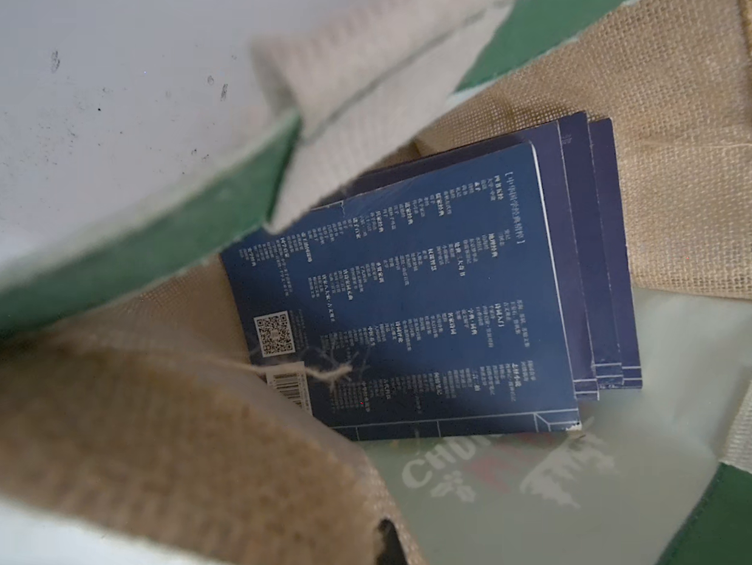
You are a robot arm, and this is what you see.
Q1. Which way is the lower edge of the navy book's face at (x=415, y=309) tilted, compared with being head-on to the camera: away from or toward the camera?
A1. Away

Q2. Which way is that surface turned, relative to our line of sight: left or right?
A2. Left

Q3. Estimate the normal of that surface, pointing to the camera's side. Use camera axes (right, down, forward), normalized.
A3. x=-0.31, y=0.10, z=-0.94

